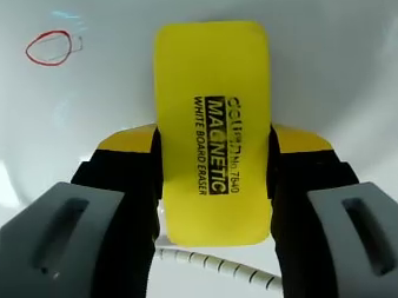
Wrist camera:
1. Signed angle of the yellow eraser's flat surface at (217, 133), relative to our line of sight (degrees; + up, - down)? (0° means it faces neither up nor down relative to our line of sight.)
-13
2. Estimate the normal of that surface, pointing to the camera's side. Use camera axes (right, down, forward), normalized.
(-0.02, 0.29, -0.96)
